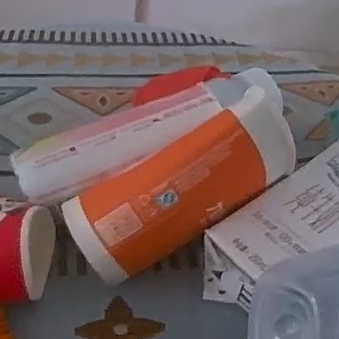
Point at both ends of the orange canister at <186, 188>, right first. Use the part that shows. <288, 118> and <82, 252>
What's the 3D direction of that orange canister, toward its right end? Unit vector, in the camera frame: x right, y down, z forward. [0.83, -0.55, -0.02]
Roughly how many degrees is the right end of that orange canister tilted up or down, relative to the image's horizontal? 33 degrees up
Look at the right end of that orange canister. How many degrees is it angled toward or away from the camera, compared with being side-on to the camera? 1 degree toward the camera
